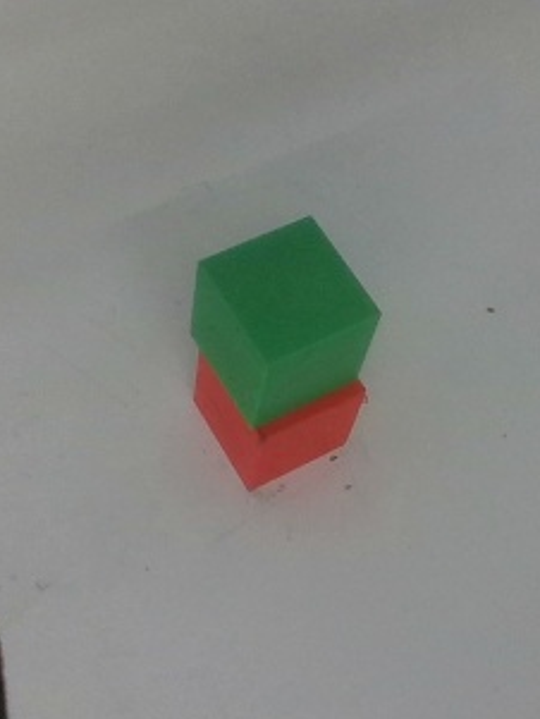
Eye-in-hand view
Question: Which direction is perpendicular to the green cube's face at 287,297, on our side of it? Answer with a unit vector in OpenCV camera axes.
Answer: (0.06, -0.49, -0.87)

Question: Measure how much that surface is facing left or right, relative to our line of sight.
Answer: 5 degrees right

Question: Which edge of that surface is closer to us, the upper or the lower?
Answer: lower

